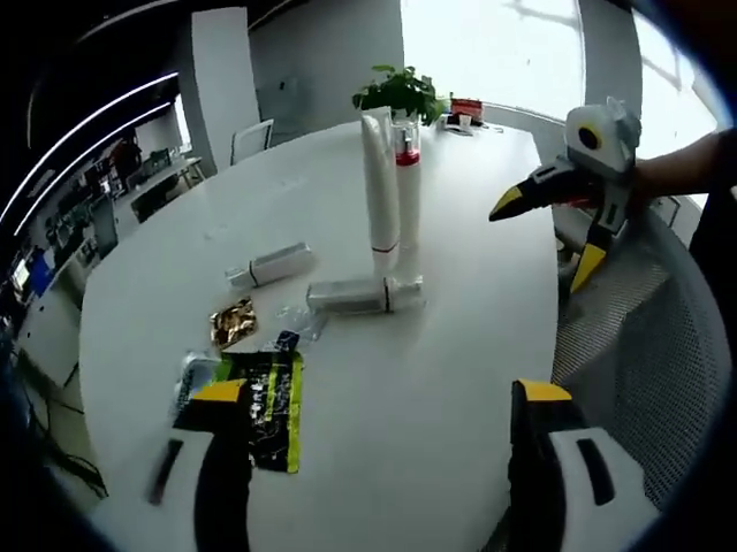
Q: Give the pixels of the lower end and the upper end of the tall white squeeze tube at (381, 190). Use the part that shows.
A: (387, 275) and (375, 107)
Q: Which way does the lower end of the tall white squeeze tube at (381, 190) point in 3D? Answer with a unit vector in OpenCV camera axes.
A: (0.09, 0.74, 0.66)
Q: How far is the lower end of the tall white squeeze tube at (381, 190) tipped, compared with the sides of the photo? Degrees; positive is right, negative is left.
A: 4
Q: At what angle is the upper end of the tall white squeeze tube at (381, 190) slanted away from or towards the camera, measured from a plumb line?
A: 2° away
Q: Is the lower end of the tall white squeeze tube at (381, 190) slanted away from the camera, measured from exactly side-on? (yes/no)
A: yes
